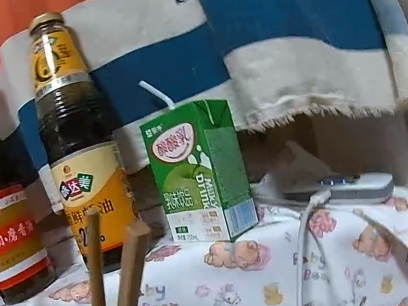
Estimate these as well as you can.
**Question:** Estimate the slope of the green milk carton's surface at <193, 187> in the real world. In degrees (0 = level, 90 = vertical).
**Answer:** 89 degrees.

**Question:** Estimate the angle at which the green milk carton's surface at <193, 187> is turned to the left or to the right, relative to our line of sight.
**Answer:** 43 degrees left.

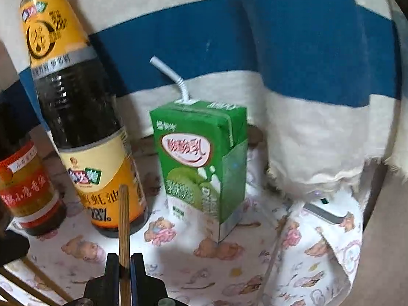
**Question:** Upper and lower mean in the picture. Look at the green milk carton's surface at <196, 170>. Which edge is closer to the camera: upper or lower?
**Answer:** Upper.

